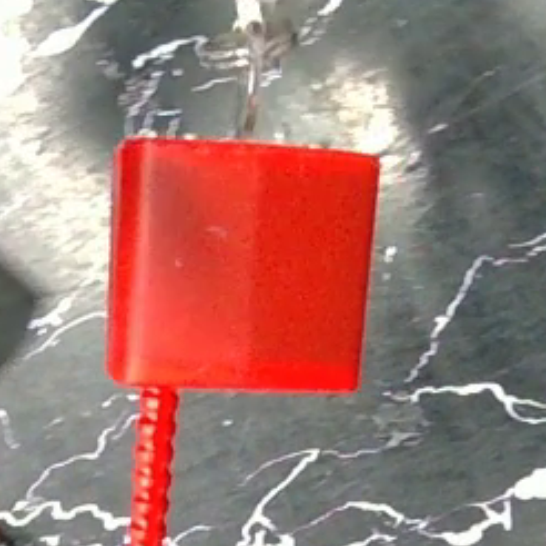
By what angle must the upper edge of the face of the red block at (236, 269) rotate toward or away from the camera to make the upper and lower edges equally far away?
turn it 2° away from the camera
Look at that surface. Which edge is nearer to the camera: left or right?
left
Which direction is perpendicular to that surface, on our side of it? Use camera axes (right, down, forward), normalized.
x=0.19, y=0.03, z=-0.98
